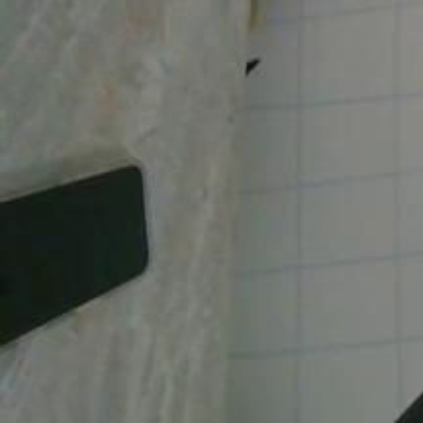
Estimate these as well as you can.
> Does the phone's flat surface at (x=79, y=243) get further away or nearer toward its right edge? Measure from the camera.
Further away.
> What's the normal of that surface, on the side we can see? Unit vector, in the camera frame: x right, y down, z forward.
x=0.87, y=-0.07, z=-0.49
